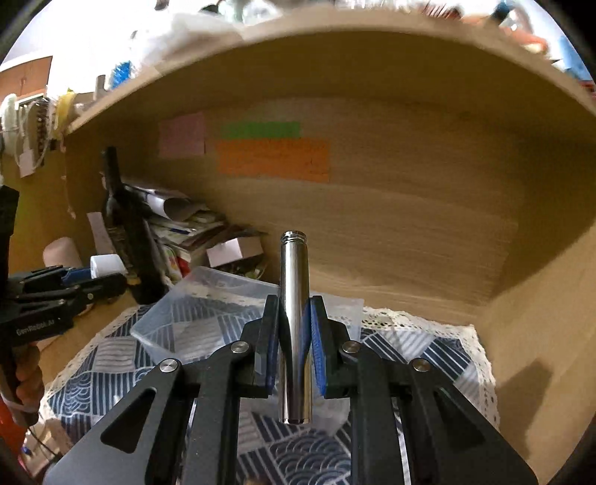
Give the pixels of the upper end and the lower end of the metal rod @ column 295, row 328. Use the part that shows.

column 293, row 231 and column 295, row 424

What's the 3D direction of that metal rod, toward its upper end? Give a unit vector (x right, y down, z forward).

(-0.02, -0.82, 0.57)

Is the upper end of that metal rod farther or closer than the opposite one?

farther

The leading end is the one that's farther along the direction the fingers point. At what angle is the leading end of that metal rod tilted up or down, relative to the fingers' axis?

up by 42°

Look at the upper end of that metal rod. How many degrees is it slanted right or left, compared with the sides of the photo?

left by 1°

